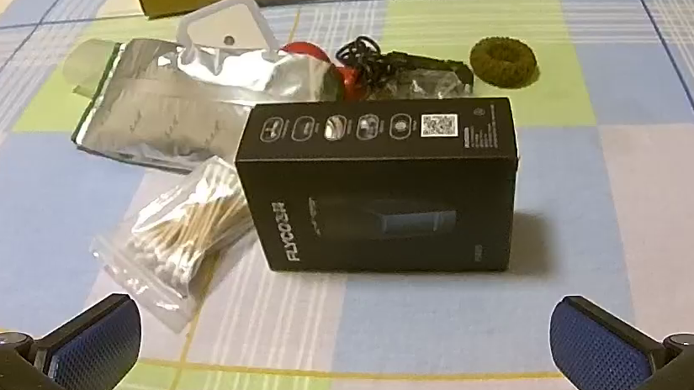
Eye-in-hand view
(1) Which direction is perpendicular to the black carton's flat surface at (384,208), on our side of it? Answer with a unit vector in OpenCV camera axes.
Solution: x=-0.12, y=0.68, z=-0.72
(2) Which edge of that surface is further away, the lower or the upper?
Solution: lower
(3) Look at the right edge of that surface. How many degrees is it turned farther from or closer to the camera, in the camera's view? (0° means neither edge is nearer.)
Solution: 6° closer
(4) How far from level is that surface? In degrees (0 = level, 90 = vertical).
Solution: 86°
